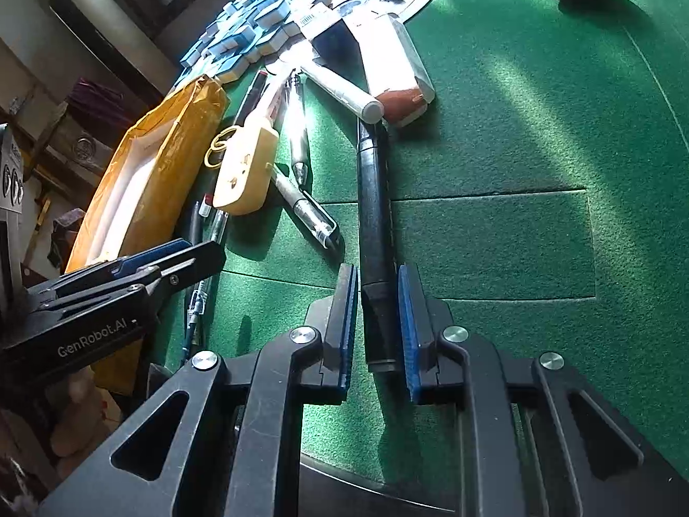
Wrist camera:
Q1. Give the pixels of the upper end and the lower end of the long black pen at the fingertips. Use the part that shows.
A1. <367, 119> and <386, 372>

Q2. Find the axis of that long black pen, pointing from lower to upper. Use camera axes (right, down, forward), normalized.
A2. [-0.01, -0.89, 0.45]

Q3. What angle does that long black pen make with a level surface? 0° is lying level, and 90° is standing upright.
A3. 3 degrees

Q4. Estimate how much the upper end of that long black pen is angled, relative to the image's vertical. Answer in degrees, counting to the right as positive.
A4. -4

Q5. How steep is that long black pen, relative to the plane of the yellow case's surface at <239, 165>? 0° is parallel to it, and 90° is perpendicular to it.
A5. 9 degrees

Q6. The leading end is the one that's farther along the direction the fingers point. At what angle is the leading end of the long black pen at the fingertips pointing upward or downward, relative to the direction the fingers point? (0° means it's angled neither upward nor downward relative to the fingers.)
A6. Upward by 37 degrees

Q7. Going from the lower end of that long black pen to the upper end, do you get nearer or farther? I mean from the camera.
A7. Farther

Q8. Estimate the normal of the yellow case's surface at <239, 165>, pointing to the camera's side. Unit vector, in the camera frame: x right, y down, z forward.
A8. [-0.63, -0.19, -0.75]

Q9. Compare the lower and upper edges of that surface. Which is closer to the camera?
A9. The lower edge

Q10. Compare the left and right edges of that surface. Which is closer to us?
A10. The right edge

